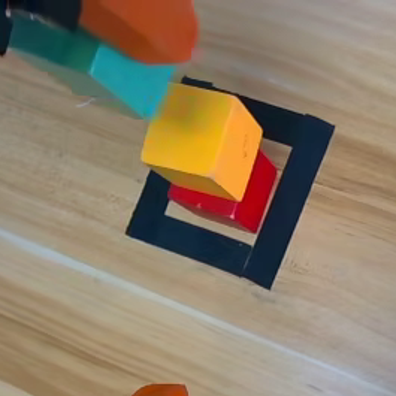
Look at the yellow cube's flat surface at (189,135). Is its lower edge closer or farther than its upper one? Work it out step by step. Normal (right, down, forward): [-0.40, -0.27, -0.87]
Result: Closer
